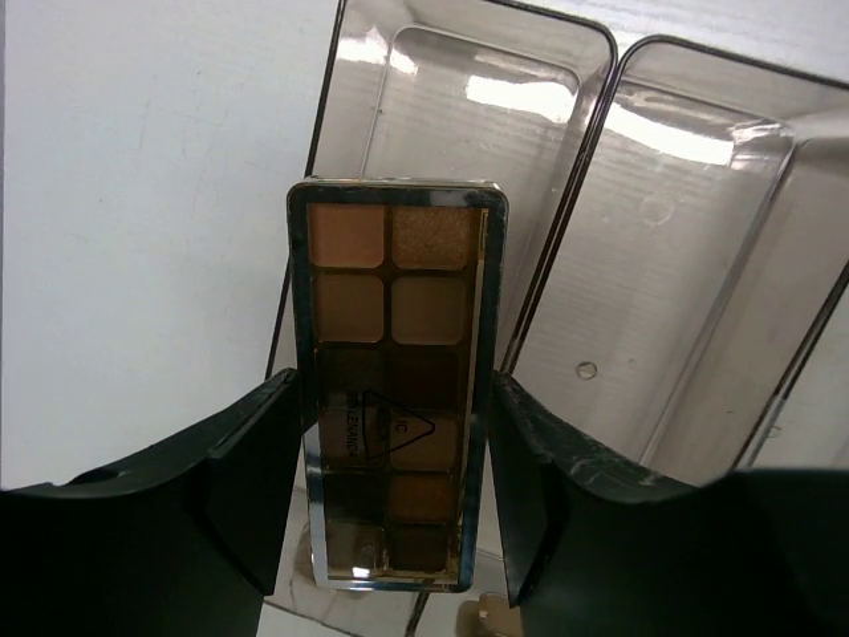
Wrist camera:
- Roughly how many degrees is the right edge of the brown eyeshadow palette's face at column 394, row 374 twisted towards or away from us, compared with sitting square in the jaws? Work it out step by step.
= Normal (right, down, forward): [-0.01, 0.33, -0.94]
Line between the fingertips: [1.00, 0.00, 0.01]
Result: 1° towards.
